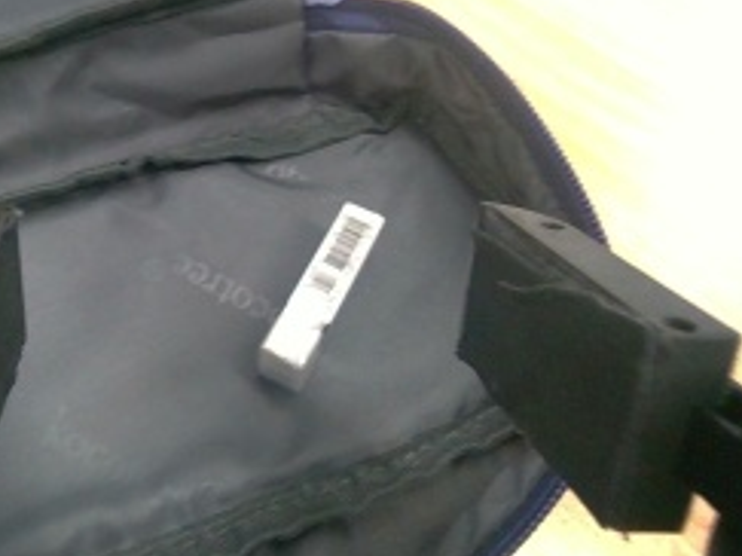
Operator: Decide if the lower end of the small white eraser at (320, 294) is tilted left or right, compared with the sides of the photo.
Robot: Left
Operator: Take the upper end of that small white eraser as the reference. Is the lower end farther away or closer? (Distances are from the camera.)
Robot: Closer
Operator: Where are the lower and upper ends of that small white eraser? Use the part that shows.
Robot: (274, 381) and (366, 208)
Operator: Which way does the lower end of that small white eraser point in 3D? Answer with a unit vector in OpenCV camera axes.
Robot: x=-0.40, y=0.81, z=-0.44
